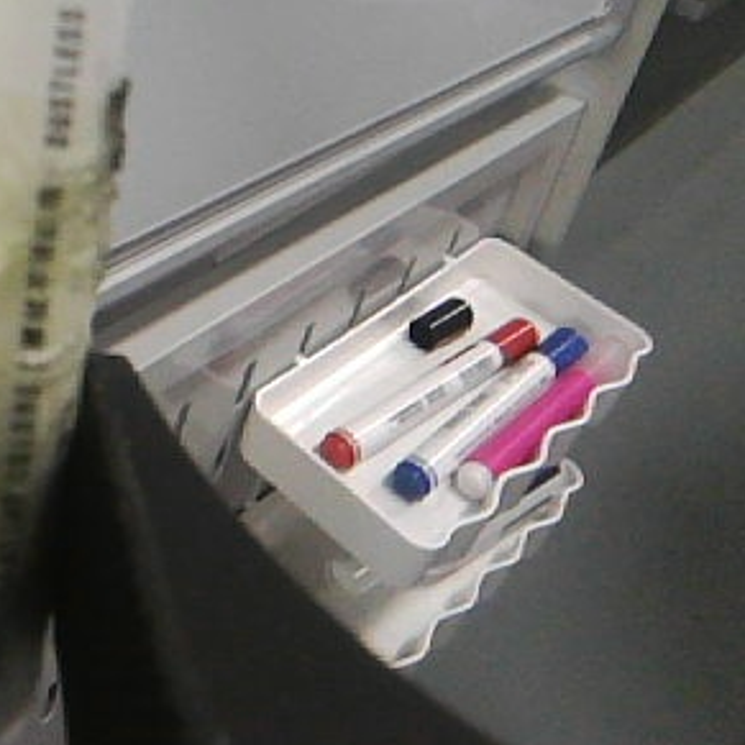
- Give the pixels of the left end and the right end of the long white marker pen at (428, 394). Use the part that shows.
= (324, 460) and (535, 327)
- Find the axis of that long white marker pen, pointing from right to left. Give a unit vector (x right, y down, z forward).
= [-0.61, 0.38, -0.70]
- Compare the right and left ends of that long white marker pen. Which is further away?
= The right end.
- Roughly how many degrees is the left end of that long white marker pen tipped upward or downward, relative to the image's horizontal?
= Downward by 32°.
